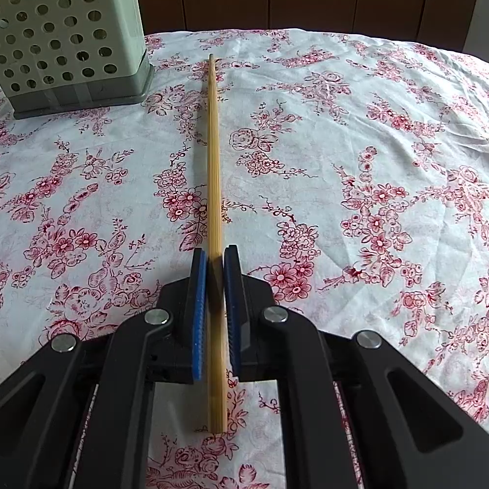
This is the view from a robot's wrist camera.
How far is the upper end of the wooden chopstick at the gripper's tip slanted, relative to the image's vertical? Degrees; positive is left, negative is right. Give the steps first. Ends: upper (211, 54); lower (218, 433)
Result: 1
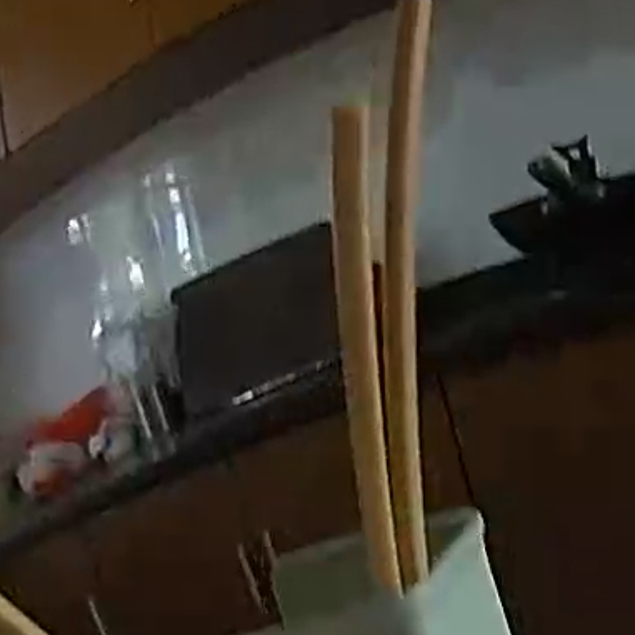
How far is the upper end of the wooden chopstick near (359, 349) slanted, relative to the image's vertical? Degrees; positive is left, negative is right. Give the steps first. Ends: upper (352, 103); lower (389, 596)
Result: 4
